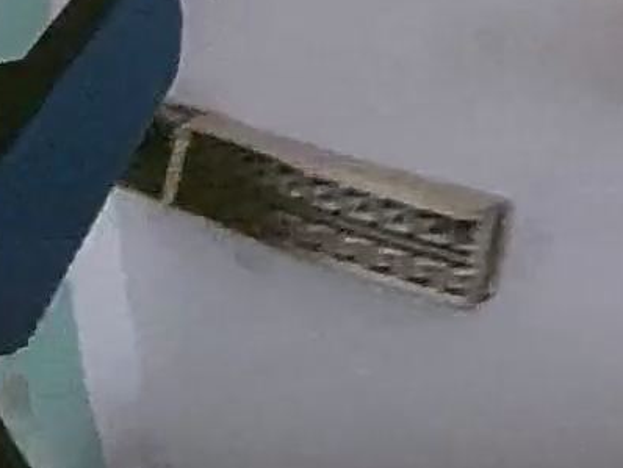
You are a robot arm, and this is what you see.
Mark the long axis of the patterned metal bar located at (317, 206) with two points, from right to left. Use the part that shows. (502, 260) and (137, 138)
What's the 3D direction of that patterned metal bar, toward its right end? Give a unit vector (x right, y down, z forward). x=0.88, y=0.29, z=-0.38
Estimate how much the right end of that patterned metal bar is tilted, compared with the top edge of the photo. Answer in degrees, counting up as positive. -18
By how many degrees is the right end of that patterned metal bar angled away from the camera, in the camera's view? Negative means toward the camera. -23
